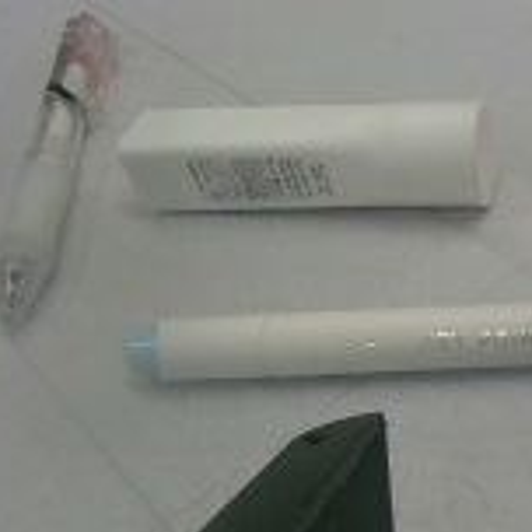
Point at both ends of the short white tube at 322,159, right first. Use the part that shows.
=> 498,150 and 122,169
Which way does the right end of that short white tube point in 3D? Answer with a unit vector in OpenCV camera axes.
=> x=0.88, y=-0.06, z=-0.47
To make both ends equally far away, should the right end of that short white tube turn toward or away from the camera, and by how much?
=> Turn it away from the camera by 25 deg
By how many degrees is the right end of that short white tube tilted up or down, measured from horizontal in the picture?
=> Up by 3 deg
